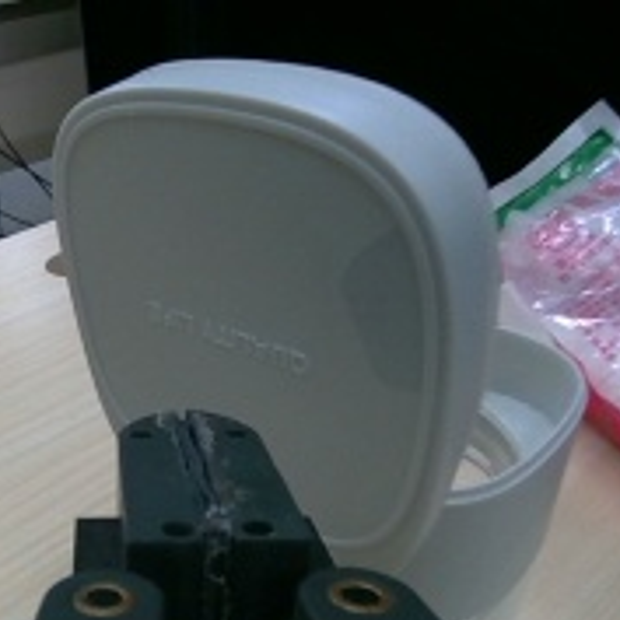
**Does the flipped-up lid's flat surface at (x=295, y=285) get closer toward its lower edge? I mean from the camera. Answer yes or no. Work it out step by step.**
Normal (right, down, forward): [-0.57, 0.43, -0.70]
Result: No

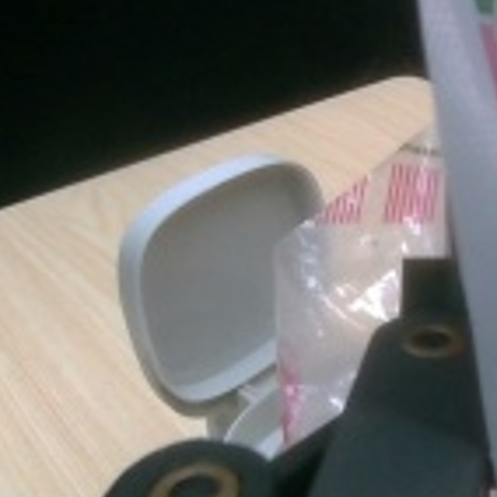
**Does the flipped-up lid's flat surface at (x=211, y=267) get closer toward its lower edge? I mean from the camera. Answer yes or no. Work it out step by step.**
Normal (right, down, forward): [0.65, 0.41, -0.64]
Result: No

